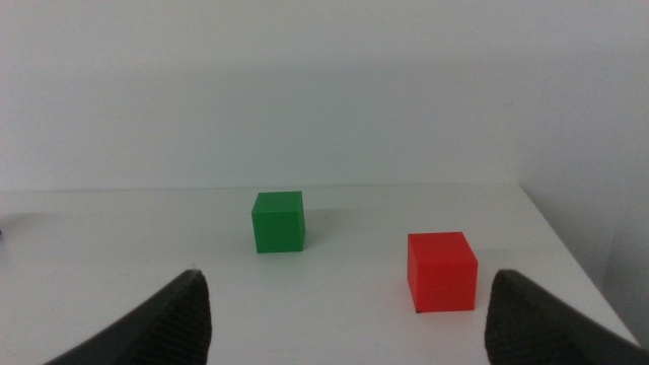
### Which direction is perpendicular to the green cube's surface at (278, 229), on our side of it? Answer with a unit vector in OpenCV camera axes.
x=0.00, y=0.40, z=-0.92

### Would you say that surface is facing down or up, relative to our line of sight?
Down

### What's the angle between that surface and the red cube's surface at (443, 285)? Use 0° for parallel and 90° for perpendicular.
3°

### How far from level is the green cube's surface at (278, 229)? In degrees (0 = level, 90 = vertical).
88°

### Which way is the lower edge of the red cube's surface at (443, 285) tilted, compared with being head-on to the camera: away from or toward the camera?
Away

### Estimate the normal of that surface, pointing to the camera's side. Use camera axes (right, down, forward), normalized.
x=0.01, y=0.45, z=-0.89

